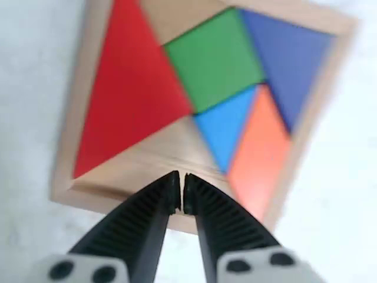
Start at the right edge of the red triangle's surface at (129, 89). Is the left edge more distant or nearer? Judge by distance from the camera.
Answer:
more distant
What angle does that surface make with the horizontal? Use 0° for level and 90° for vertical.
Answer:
5°
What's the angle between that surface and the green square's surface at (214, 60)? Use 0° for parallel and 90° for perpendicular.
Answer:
4°
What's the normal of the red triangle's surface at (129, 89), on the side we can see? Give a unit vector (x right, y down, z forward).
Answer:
(-0.11, 0.19, -0.98)
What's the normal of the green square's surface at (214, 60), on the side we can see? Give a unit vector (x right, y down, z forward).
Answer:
(-0.04, 0.17, -0.98)
